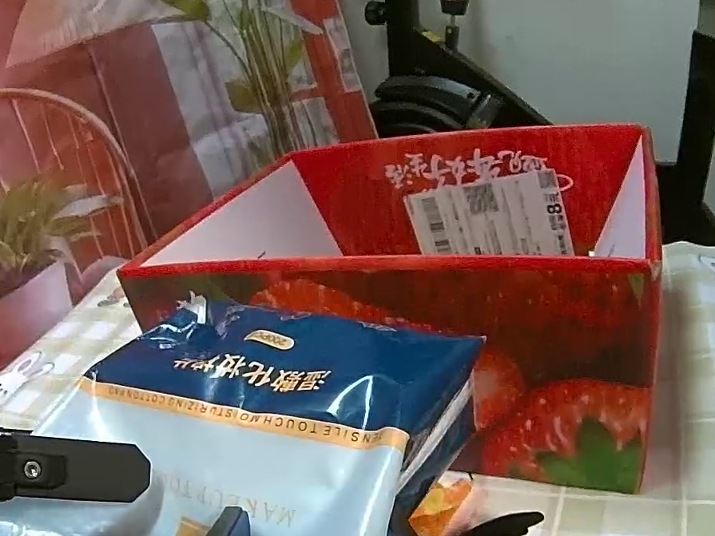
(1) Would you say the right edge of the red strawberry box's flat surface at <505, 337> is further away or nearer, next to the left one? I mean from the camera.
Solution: nearer
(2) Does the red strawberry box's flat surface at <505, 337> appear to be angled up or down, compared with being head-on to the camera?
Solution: down
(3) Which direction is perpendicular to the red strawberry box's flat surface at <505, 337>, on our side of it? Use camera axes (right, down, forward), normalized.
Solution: x=-0.42, y=0.47, z=-0.78
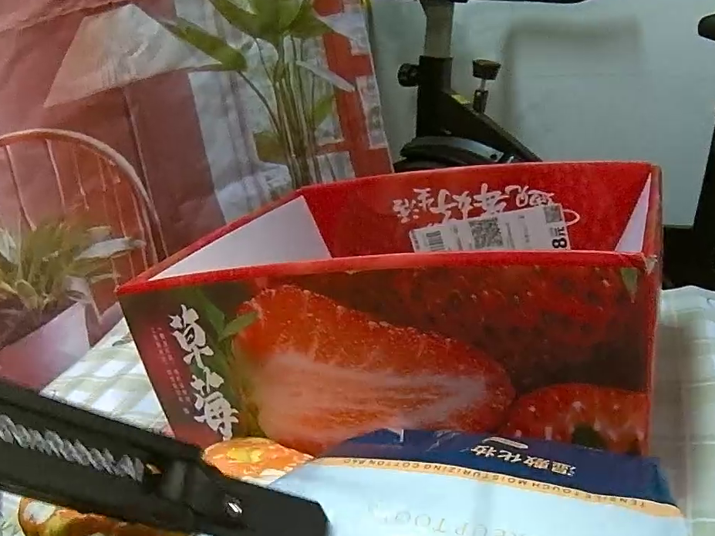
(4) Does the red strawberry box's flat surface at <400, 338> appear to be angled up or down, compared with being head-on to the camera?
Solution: down
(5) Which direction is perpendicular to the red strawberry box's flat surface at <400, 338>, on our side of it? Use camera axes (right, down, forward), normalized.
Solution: x=-0.46, y=0.35, z=-0.81
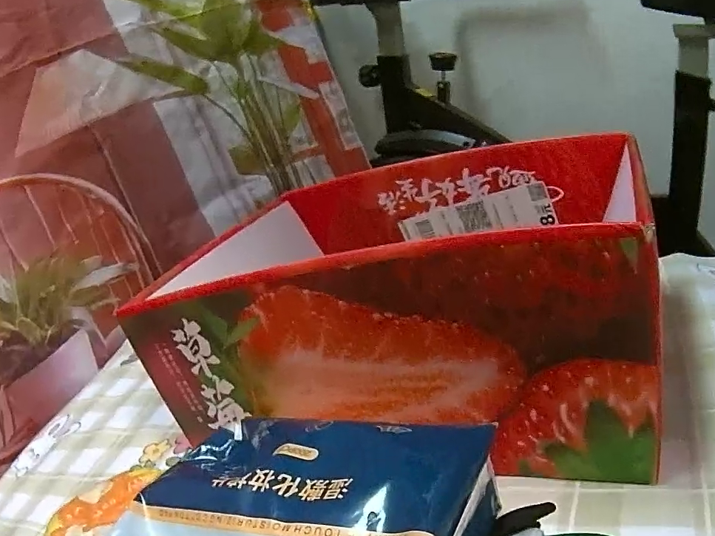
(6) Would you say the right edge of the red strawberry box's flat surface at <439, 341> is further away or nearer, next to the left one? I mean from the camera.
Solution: nearer
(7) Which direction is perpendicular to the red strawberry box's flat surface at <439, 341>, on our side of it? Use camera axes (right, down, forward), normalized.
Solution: x=-0.40, y=0.42, z=-0.81
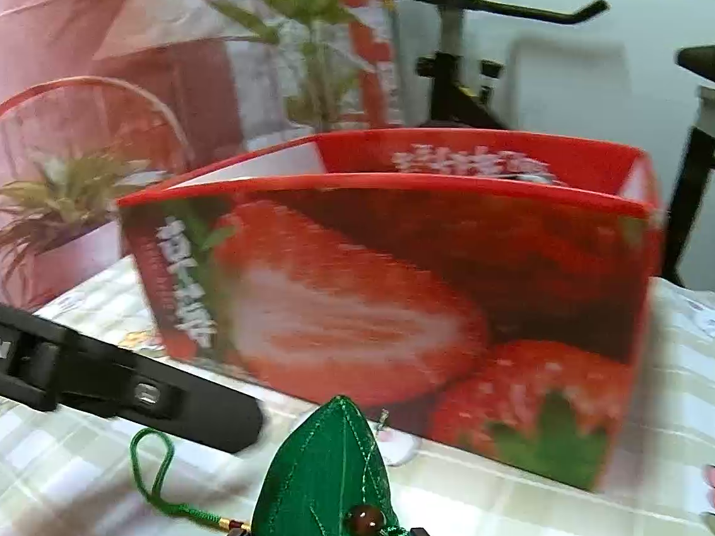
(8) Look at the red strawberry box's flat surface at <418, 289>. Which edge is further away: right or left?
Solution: left
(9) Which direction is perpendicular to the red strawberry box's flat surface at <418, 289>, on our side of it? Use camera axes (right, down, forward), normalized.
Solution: x=-0.53, y=0.36, z=-0.77
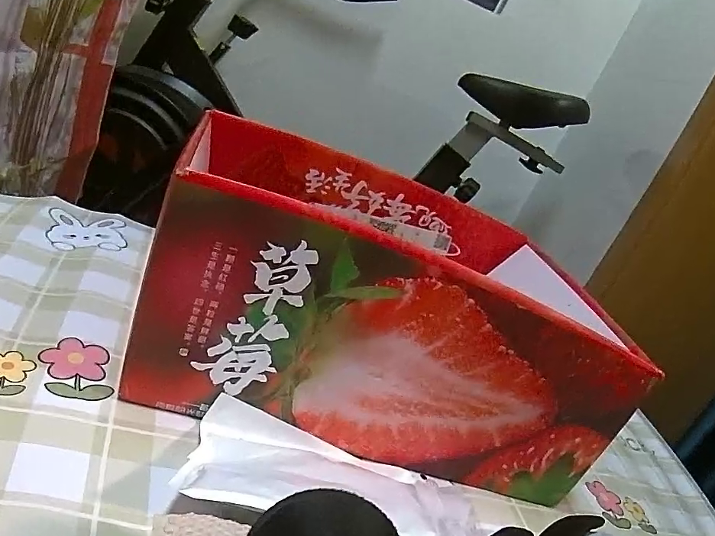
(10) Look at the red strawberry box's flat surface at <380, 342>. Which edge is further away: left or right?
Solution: right
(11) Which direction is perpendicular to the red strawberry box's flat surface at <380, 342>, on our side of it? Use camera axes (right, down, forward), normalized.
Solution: x=0.15, y=0.39, z=-0.91
